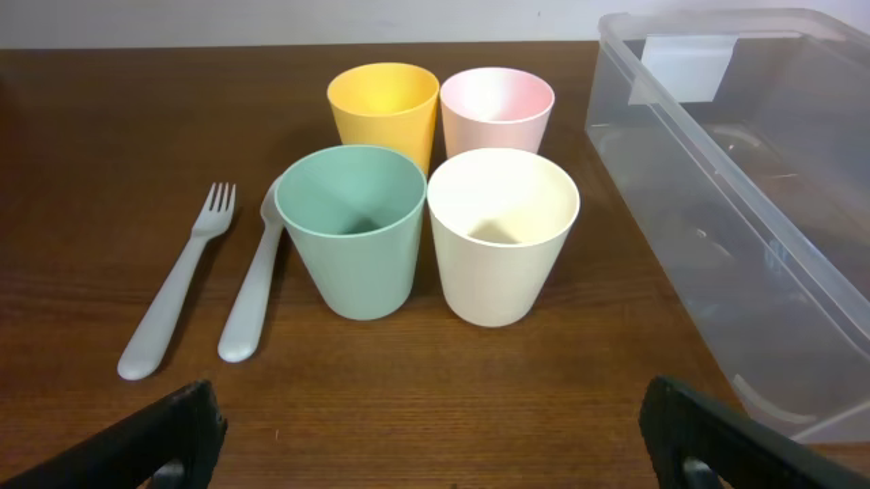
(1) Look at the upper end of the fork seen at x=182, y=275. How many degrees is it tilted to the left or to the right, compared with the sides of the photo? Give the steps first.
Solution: Ends: upper x=230, y=183; lower x=127, y=379
Result: Right by 28 degrees.
